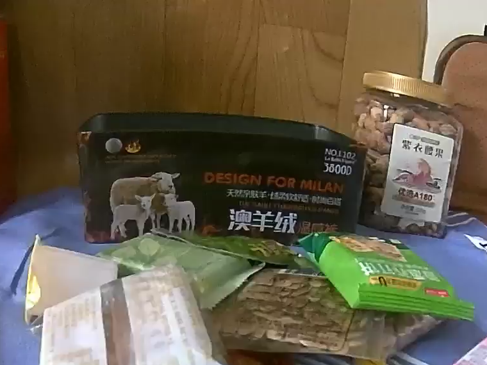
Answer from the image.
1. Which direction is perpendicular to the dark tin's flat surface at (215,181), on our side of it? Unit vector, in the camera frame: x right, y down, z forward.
(0.18, 0.23, -0.96)
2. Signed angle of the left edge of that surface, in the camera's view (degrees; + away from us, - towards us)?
-7
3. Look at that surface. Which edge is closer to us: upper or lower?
Upper
